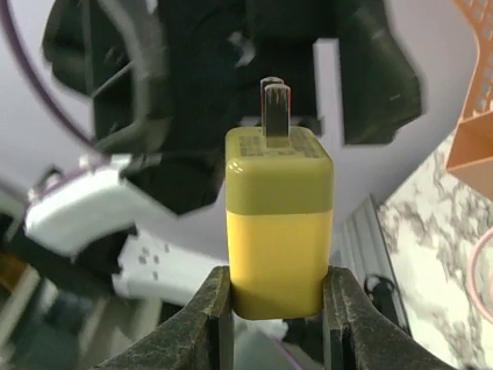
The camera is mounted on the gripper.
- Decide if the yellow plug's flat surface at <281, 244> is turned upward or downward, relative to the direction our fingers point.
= Up.
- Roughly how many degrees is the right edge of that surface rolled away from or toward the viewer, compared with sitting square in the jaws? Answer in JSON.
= {"direction": "away", "degrees": 7}
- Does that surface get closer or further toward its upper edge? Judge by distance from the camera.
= Closer.
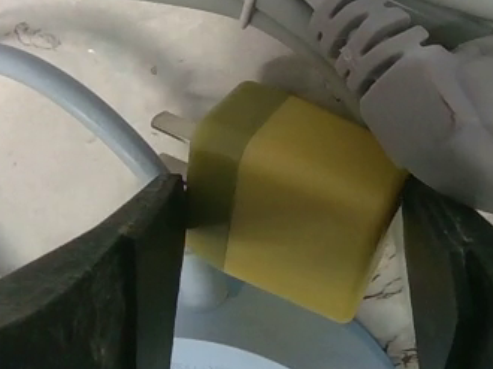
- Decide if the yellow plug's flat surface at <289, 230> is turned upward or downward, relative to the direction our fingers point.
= Up.
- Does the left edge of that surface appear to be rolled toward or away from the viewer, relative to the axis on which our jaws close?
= Away.
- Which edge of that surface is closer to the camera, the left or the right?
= Right.
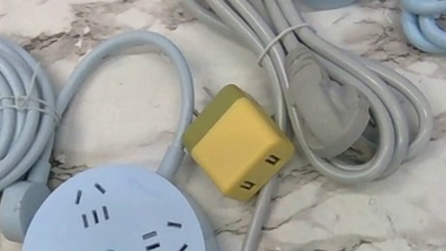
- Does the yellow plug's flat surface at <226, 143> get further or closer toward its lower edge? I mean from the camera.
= Closer.
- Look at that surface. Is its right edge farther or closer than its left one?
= Closer.
